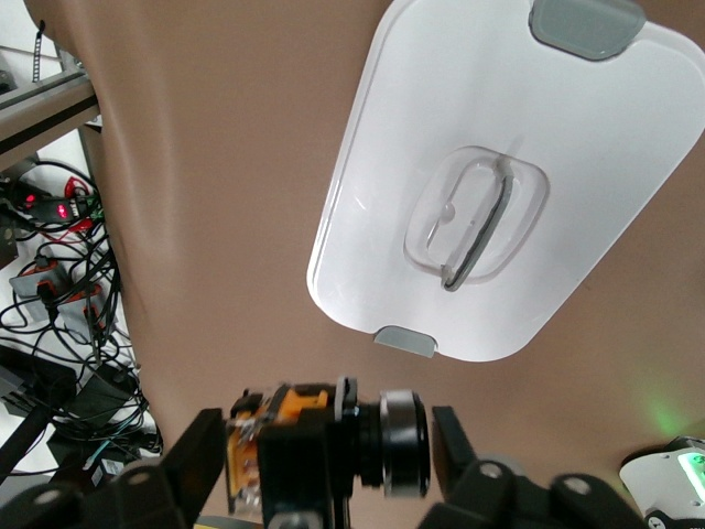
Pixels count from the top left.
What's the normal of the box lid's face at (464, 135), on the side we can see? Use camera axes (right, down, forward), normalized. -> (-0.12, 0.61, -0.78)
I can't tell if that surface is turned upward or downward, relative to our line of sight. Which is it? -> downward
